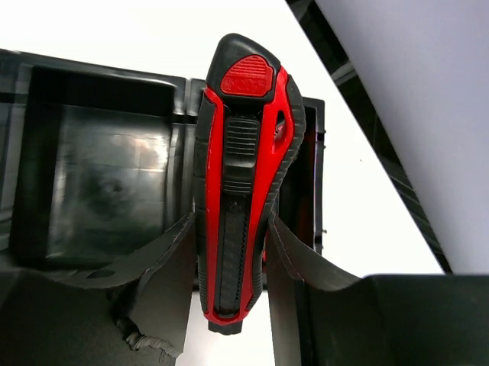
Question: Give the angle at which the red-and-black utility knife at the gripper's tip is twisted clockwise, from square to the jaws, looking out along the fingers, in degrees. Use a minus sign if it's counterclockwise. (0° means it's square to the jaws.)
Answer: 7

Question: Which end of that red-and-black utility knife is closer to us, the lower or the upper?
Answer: the upper end

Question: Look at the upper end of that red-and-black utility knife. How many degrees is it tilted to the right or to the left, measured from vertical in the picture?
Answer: 7° to the right

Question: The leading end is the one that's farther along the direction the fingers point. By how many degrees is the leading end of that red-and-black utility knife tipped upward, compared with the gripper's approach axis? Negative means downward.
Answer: 67

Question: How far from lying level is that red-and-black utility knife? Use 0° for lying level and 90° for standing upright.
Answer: 34°

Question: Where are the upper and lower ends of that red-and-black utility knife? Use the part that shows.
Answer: (258, 36) and (220, 333)

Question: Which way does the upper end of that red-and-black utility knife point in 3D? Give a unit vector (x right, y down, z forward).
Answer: (0.12, -0.88, -0.46)

